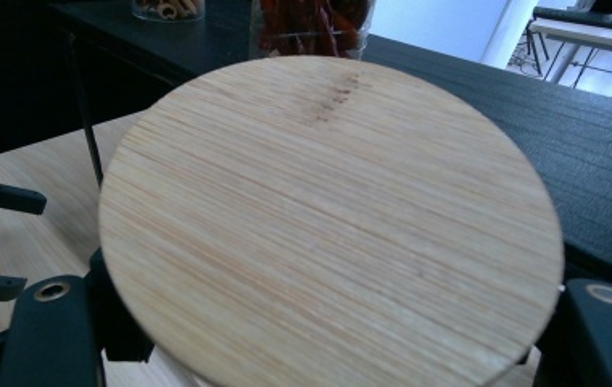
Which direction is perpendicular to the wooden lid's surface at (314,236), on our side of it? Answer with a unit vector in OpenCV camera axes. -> (0.05, -0.62, -0.79)
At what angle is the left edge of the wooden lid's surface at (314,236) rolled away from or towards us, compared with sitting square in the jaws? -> away by 2 degrees
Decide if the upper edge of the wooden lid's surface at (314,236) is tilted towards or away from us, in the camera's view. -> away
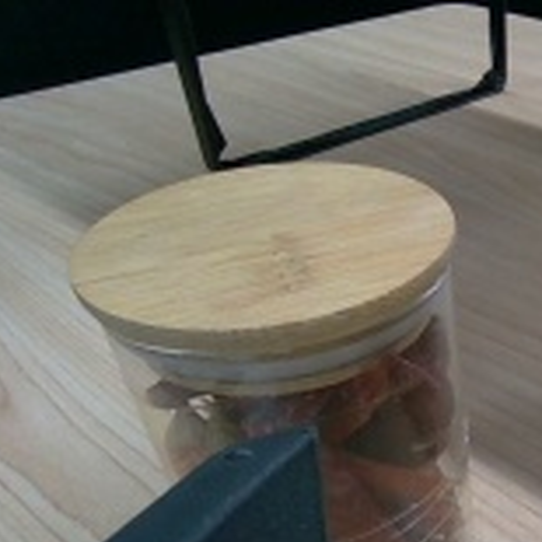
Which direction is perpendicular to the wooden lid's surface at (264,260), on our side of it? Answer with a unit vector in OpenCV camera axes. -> (-0.19, -0.87, -0.46)
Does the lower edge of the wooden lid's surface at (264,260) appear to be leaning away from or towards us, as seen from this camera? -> towards
